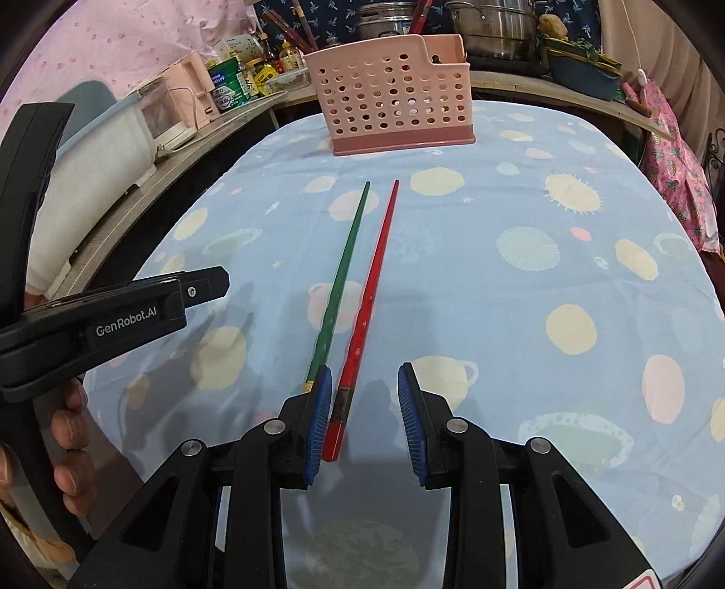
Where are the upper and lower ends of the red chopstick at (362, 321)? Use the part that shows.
(397, 180) and (327, 461)
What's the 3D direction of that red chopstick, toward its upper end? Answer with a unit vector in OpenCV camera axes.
(0.21, -0.79, 0.58)
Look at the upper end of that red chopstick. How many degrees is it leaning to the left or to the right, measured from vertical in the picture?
14° right
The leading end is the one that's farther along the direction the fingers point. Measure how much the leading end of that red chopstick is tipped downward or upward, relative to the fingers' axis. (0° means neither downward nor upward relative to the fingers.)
41° up
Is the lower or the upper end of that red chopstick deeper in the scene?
Upper
